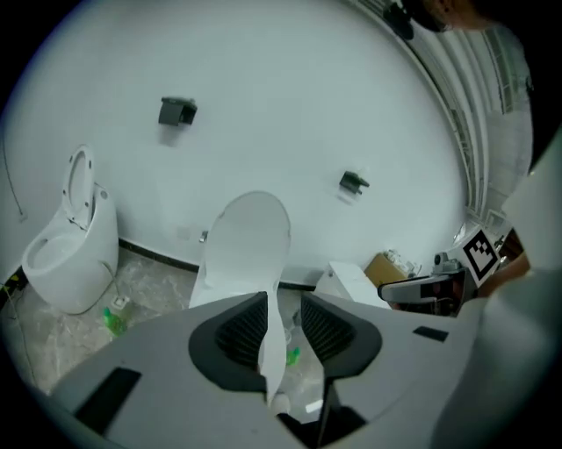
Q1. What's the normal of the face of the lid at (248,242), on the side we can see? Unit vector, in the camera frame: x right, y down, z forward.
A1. x=0.27, y=0.23, z=-0.94

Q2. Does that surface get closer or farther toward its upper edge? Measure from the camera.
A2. Closer

